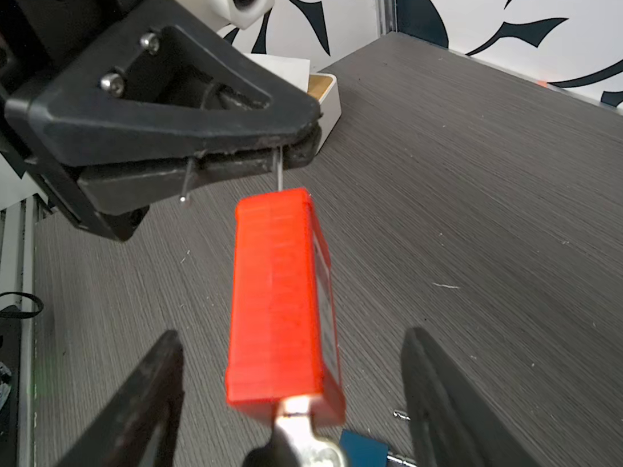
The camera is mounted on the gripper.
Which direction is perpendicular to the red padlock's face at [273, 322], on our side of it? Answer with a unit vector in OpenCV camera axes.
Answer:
x=-0.25, y=-0.49, z=-0.83
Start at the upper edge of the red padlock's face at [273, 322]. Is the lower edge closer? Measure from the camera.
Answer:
yes
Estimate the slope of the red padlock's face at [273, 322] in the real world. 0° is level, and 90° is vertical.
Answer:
10°
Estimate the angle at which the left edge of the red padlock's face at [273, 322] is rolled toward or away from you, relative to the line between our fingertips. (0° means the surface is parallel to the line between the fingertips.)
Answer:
16° away
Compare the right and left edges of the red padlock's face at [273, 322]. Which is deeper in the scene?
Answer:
left
